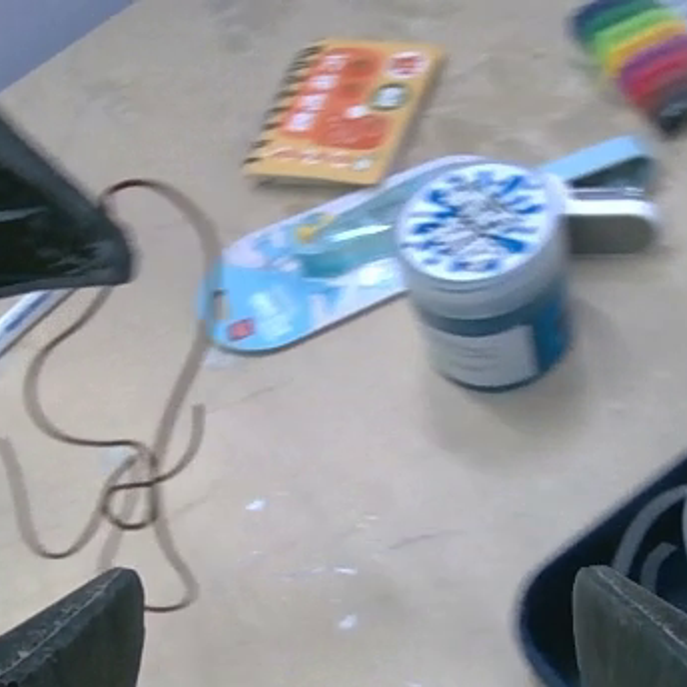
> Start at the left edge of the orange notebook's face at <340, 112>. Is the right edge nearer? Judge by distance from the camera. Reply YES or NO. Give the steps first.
Normal (right, down, forward): (-0.24, -0.58, -0.77)
Result: YES
